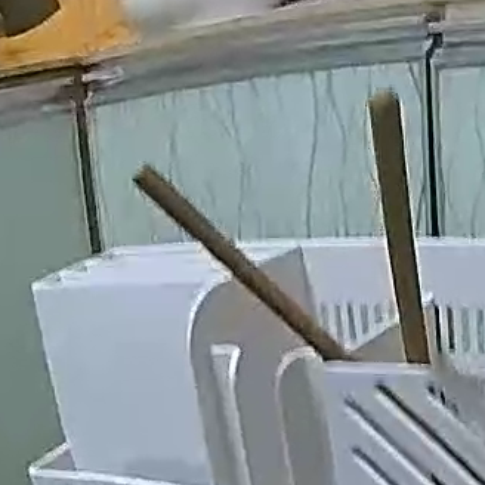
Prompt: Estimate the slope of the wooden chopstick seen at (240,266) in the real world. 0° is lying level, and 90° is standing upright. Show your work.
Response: Ends: right (344,362); left (138,171)
Axis, left to right (right, down, forward): (0.72, 0.68, 0.16)
Up: (-0.13, -0.98, -0.17)
Result: 51°

